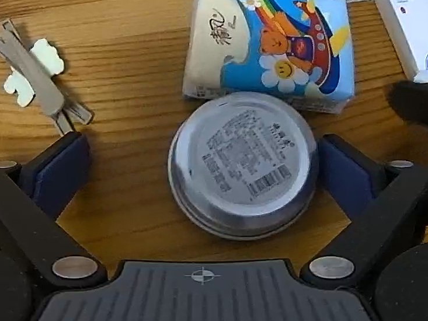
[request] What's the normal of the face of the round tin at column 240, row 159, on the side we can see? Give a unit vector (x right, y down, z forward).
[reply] x=0.08, y=-0.21, z=-0.98
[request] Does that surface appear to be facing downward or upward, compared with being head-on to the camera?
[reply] upward
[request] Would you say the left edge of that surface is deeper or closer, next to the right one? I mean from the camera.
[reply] closer
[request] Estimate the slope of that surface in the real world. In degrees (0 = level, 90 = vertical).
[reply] 5 degrees
